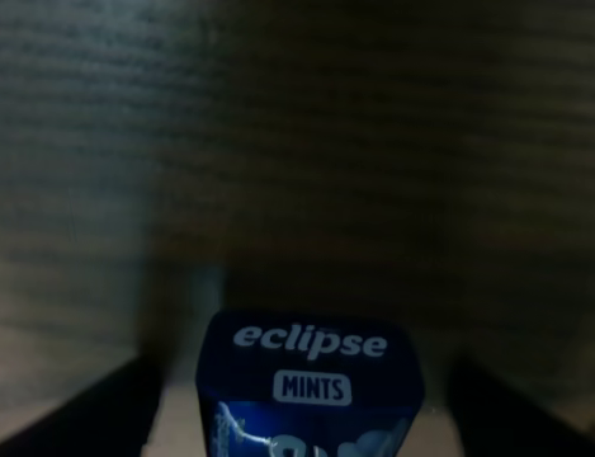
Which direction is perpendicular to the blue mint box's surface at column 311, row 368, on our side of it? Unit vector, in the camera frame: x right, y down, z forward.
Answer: [0.08, -0.76, -0.64]
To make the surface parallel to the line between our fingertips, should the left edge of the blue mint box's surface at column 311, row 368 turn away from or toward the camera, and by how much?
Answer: Turn it away from the camera by 5°
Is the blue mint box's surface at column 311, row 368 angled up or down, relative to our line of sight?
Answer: Up
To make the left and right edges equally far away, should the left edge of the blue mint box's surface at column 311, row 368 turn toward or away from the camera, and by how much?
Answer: Turn it away from the camera by 7°
